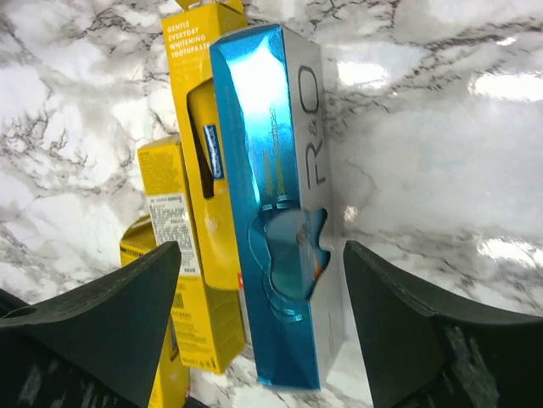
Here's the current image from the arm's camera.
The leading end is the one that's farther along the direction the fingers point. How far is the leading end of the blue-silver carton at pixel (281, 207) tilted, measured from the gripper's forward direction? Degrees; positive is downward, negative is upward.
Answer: -52
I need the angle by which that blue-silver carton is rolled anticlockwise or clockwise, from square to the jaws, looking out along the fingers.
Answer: anticlockwise by 7°
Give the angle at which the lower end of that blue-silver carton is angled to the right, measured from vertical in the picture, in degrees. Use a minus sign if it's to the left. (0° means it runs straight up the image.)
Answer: 6
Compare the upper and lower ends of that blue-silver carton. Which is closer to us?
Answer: upper
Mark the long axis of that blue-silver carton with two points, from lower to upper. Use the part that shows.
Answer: (302, 390) and (261, 25)
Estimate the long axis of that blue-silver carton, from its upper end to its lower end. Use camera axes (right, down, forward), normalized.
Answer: [0.11, 0.97, 0.20]
